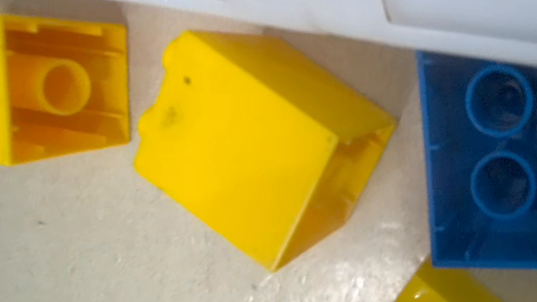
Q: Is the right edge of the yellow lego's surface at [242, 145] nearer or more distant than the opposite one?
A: Nearer
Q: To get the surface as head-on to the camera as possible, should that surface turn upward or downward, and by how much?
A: Turn it 10° upward
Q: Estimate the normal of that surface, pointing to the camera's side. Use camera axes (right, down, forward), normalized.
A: (-0.57, 0.14, -0.81)
